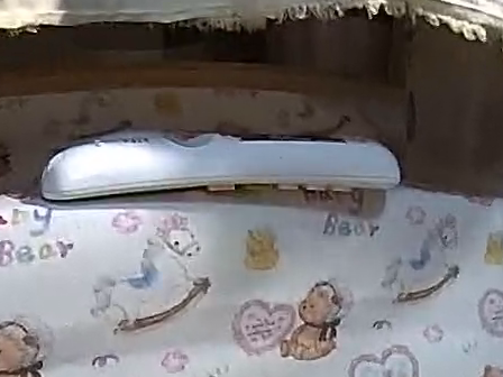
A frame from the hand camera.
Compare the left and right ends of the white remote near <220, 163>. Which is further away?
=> right
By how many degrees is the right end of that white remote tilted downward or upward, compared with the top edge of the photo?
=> up by 1°
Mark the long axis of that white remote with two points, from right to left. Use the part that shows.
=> <401, 171> and <39, 176>
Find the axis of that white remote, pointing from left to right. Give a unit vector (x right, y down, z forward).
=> (0.96, 0.01, 0.26)
